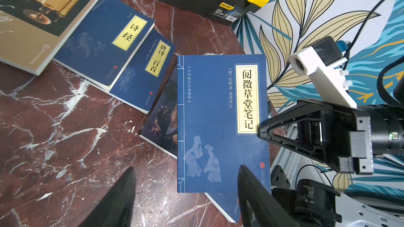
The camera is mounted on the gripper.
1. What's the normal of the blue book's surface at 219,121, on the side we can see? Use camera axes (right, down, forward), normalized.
[0.06, 0.12, -0.99]
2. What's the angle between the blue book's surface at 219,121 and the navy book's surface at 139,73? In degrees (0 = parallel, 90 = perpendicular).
38°.
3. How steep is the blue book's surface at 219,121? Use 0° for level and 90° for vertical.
41°.
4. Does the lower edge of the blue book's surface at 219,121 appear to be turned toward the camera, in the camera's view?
No.
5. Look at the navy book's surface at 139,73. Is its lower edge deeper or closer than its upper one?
Closer.
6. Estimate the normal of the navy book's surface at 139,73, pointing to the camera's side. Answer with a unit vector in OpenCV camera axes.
[0.54, -0.26, -0.80]
